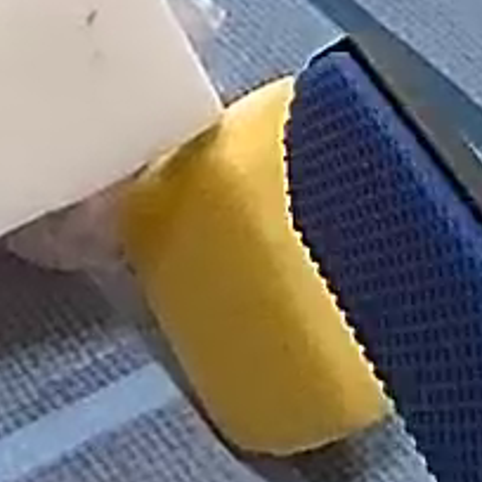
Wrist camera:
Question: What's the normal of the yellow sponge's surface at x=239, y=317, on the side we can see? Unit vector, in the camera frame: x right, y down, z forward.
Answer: [-0.67, 0.42, -0.62]

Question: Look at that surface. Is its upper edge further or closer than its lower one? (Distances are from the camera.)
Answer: closer

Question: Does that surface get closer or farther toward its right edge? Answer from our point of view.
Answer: closer

